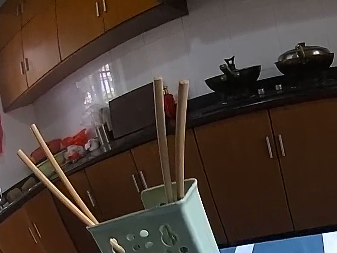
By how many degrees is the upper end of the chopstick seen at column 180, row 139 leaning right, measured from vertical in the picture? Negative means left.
2
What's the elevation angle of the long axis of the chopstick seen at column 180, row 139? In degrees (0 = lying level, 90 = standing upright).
63 degrees
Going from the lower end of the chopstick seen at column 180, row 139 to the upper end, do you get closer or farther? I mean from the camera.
closer
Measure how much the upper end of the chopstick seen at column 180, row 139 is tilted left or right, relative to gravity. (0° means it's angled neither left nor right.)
16 degrees right
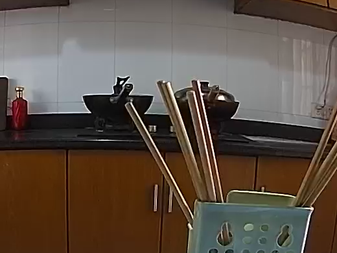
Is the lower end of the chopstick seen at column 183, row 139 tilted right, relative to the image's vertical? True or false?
true
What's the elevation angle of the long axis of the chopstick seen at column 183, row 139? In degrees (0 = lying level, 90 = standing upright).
65 degrees
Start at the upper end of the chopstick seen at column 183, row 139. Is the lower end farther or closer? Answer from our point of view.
farther
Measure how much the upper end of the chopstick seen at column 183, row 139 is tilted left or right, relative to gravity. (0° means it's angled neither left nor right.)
21 degrees left
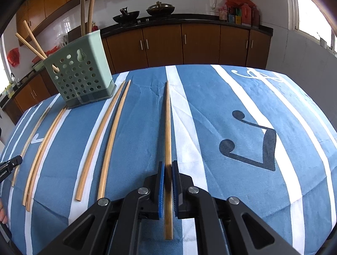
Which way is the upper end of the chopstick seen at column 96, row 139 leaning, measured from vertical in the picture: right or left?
right
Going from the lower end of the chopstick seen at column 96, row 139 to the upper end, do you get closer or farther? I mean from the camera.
farther
